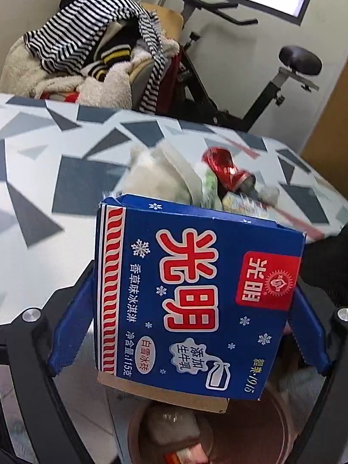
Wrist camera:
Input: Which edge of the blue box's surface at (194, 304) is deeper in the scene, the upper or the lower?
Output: lower
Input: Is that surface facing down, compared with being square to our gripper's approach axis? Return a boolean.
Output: false
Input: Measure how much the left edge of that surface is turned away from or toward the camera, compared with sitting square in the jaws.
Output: away by 5°
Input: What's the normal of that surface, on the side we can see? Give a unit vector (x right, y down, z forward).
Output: [-0.13, 0.15, -0.98]
